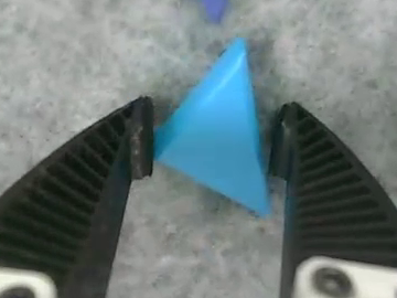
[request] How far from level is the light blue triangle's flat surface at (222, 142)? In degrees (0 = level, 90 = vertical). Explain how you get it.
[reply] Normal (right, down, forward): [-0.16, 0.55, -0.82]
Up: [0.04, 0.63, -0.77]
Result: 13°
